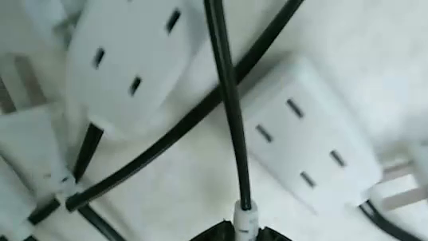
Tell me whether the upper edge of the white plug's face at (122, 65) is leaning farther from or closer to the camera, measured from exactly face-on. closer
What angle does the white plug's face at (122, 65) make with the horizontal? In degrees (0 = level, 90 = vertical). 5°
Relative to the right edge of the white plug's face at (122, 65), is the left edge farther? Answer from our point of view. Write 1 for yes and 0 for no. 1
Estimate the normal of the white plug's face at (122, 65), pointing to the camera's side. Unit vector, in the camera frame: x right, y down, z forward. [-0.25, 0.40, -0.88]
